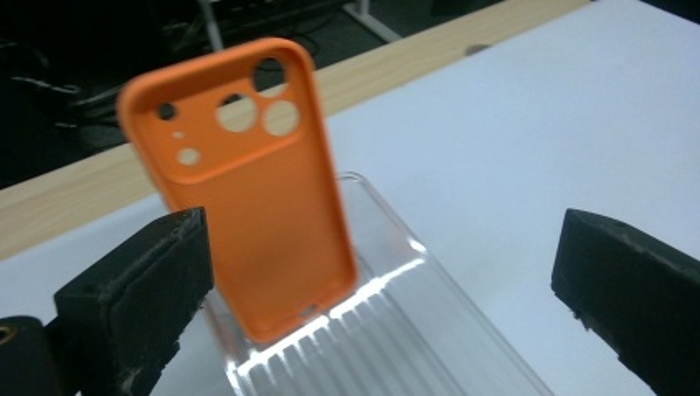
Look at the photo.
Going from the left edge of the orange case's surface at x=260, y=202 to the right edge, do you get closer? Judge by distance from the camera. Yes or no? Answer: No.
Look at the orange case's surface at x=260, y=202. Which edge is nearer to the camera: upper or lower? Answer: Upper.
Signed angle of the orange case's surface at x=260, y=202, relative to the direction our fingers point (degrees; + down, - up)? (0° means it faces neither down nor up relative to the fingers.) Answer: 14
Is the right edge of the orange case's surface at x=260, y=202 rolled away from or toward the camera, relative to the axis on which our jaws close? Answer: Away.
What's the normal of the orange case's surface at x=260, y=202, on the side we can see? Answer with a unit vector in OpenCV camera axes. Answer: [0.48, 0.46, -0.75]
